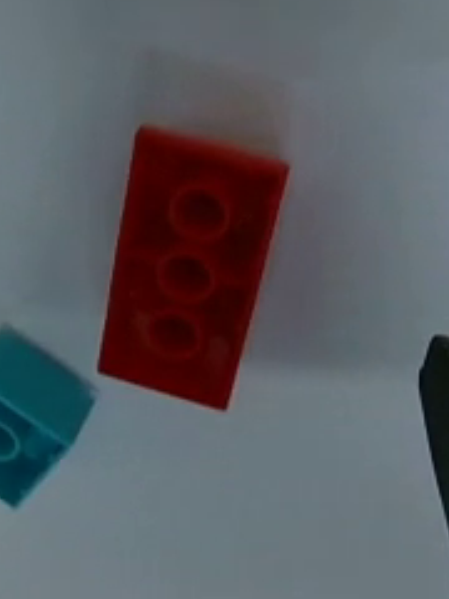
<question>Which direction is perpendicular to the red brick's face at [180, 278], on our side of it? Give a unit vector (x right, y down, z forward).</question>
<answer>[-0.22, 0.50, -0.84]</answer>
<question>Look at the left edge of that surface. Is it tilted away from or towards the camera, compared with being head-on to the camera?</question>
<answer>away</answer>
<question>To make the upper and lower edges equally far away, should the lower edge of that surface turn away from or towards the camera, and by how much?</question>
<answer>turn it towards the camera by 30 degrees</answer>
